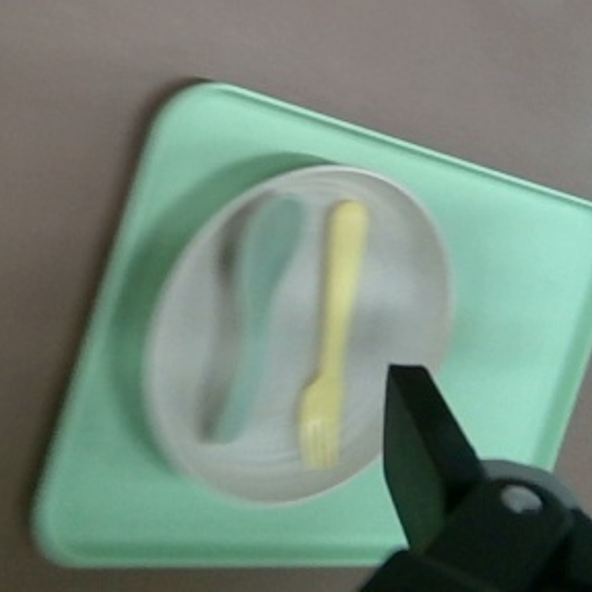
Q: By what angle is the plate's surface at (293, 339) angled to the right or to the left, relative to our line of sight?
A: to the right by 32°
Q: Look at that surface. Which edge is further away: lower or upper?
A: the lower edge
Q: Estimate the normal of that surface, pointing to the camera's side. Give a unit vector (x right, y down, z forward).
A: (0.50, 0.34, -0.80)
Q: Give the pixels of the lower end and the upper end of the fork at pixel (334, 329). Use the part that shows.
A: (313, 467) and (353, 200)
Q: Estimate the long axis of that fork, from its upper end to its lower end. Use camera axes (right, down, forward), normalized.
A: (-0.14, 0.94, 0.32)
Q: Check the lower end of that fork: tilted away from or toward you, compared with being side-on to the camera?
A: away from me
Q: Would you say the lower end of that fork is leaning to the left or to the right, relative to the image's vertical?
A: to the left
